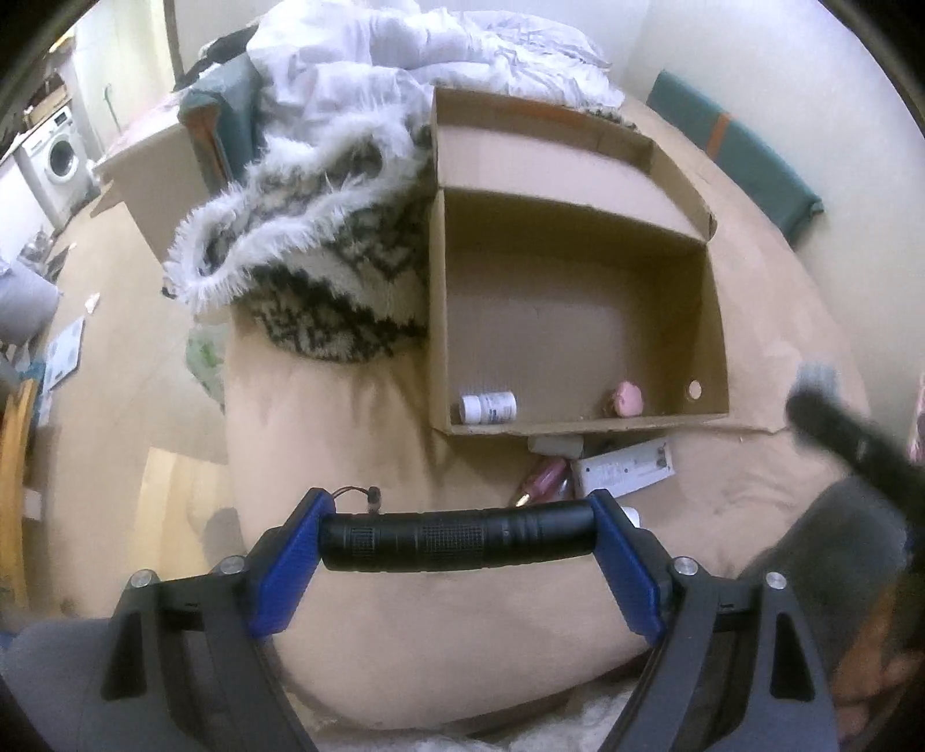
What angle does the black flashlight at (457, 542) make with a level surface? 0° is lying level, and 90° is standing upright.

9°

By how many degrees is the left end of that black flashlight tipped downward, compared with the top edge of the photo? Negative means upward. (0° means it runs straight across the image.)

4

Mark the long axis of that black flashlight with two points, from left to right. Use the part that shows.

(317, 544) and (596, 524)

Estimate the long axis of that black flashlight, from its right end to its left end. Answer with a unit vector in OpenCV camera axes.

(-1.00, 0.08, -0.02)

